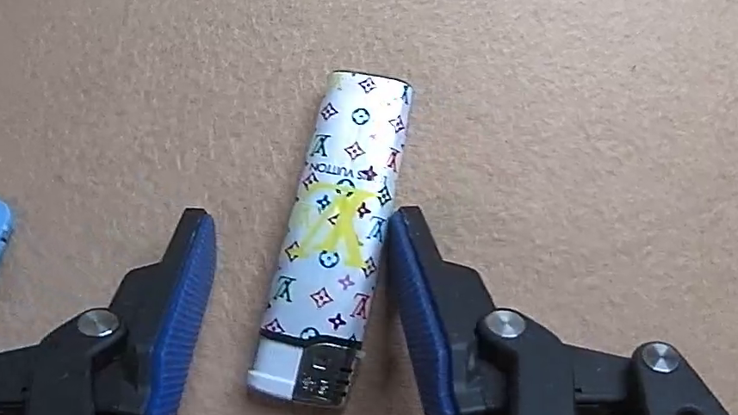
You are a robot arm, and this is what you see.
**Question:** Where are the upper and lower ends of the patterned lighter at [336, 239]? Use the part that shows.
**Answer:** [373, 74] and [294, 401]

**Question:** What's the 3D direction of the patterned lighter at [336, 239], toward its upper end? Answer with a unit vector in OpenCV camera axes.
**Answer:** (0.20, -0.95, 0.22)

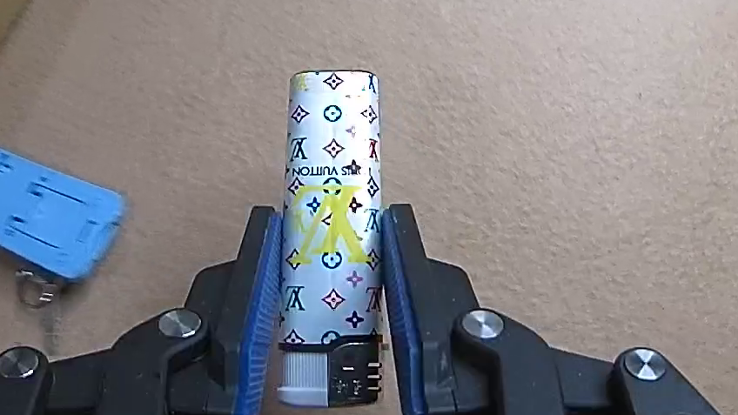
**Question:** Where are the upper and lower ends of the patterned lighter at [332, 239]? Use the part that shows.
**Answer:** [332, 70] and [332, 406]

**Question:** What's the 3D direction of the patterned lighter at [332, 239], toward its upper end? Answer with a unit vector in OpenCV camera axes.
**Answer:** (-0.02, -0.98, 0.18)

